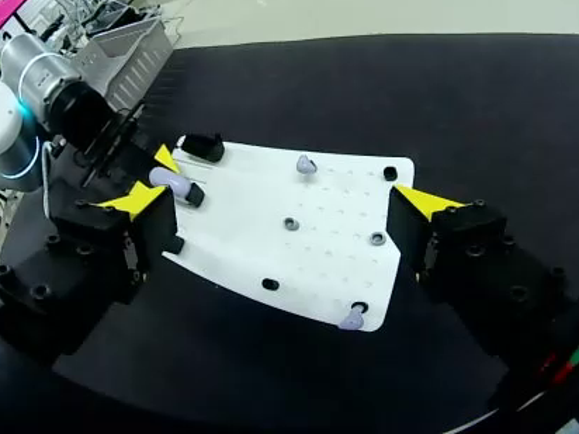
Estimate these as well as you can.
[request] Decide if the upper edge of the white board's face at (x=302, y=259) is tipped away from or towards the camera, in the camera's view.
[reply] Away from the camera.
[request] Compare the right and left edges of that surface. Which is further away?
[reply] The left edge.
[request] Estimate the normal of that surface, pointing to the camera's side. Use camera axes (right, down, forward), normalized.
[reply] [-0.36, -0.29, -0.89]
